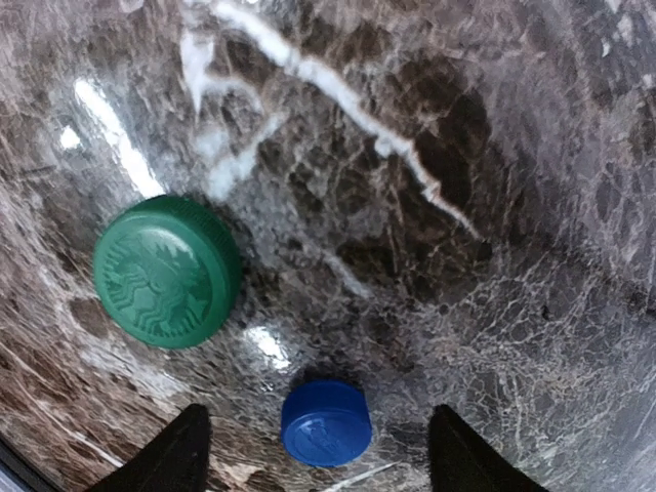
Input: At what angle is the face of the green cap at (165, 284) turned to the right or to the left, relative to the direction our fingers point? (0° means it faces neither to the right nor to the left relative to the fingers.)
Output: 3 degrees right.
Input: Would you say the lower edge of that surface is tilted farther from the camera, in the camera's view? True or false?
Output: True.
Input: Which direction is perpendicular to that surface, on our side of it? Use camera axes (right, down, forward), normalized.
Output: (0.07, 0.31, -0.95)
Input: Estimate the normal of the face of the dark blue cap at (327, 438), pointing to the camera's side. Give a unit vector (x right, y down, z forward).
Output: (0.11, 0.29, -0.95)
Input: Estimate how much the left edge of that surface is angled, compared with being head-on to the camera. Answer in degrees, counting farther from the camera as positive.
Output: -9
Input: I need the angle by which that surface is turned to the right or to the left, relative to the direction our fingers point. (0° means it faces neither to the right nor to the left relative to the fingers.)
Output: 5 degrees right.
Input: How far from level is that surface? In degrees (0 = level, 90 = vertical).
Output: 3 degrees.
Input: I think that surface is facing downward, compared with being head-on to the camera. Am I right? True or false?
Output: True.
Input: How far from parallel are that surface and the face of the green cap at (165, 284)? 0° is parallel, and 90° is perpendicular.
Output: 3 degrees.
